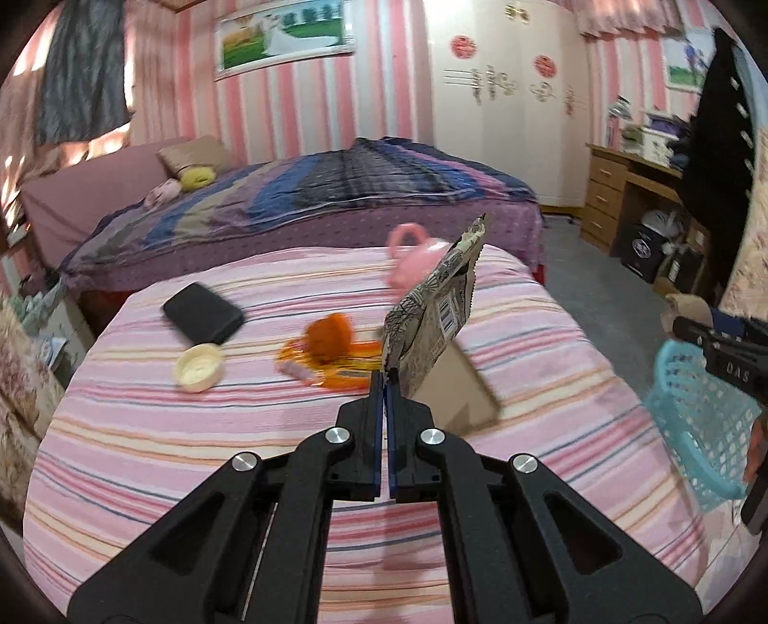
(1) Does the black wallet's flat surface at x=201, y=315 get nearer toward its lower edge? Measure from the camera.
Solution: Yep.
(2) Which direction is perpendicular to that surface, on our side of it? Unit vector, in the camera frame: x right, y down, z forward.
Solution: (-0.03, -0.73, -0.68)
